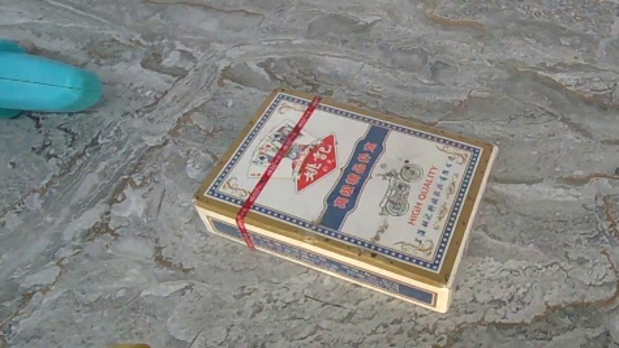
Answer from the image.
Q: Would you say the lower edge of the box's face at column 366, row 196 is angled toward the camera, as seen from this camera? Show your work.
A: Normal (right, down, forward): (-0.14, -0.60, -0.79)
Result: yes
